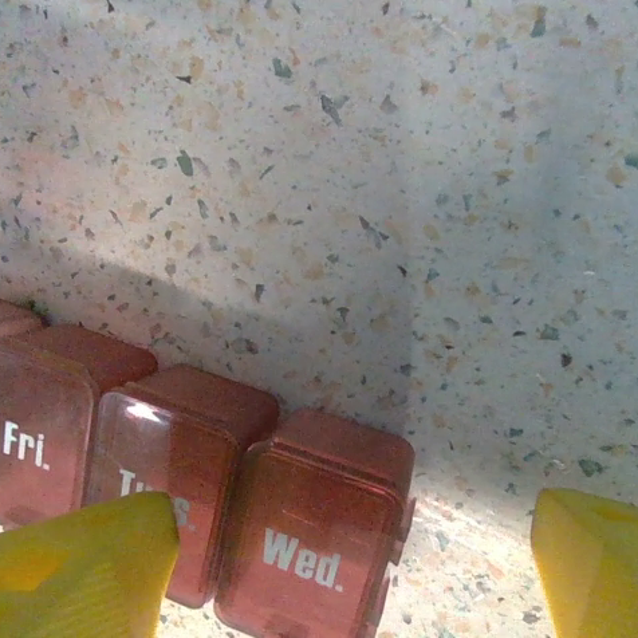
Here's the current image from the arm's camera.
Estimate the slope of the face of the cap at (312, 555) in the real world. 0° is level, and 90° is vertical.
1 degree
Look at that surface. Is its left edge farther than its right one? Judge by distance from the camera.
yes
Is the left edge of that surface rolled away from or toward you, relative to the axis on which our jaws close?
away
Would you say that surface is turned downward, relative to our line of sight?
yes
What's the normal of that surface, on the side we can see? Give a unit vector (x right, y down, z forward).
[-0.30, 0.17, -0.94]
